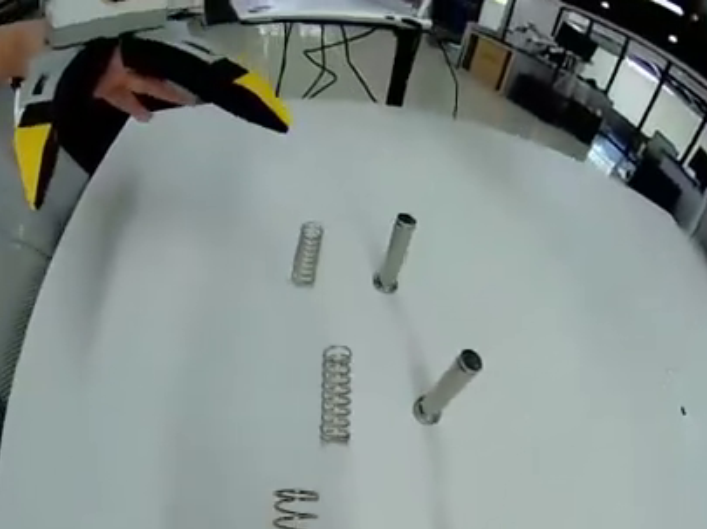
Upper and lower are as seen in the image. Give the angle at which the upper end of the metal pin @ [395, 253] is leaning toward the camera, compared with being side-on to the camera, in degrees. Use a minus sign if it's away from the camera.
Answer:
42
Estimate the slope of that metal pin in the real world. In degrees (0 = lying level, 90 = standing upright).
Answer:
88°
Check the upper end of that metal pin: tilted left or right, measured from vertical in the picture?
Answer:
right
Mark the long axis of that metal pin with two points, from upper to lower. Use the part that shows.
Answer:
[408, 214] and [382, 291]
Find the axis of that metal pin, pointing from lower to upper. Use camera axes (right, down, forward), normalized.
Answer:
[0.17, -0.69, -0.71]
